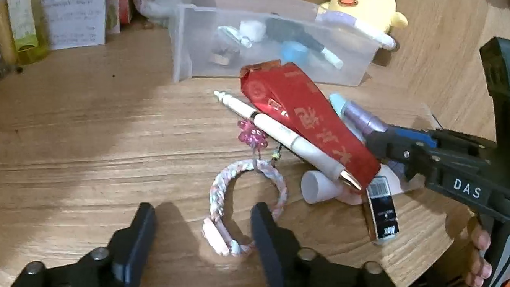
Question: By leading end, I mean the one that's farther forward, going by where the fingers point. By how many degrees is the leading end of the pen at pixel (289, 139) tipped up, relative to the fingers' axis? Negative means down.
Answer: 22

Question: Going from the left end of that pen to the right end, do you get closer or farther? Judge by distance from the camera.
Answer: closer

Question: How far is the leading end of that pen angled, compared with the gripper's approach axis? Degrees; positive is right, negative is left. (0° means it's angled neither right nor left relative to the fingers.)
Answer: -35

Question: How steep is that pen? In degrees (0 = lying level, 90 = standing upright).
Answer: 11°

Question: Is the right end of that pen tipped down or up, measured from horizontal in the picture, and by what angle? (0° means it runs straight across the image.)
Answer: down by 34°

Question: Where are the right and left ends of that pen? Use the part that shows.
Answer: (361, 190) and (214, 91)

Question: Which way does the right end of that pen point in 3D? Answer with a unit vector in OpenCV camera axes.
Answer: (0.68, 0.50, -0.55)

